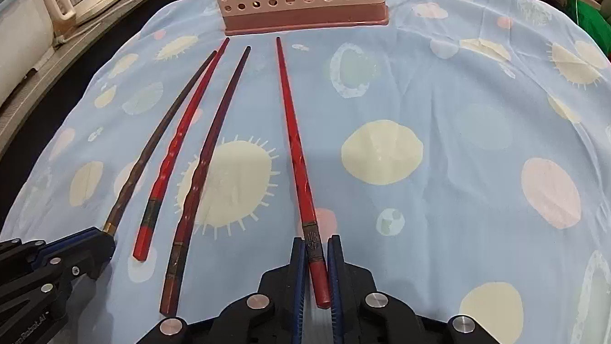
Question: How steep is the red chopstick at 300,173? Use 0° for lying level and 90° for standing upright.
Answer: 1 degree

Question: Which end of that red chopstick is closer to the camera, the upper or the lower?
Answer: Lower

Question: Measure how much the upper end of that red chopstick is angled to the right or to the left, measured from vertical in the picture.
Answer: 10 degrees left

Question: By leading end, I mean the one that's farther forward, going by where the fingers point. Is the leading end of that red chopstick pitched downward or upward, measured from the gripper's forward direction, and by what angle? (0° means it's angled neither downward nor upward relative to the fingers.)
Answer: 38 degrees up

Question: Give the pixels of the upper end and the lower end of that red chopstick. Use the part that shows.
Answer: 277,37 and 325,309

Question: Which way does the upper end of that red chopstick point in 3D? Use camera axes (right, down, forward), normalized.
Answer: x=-0.15, y=-0.78, z=0.61

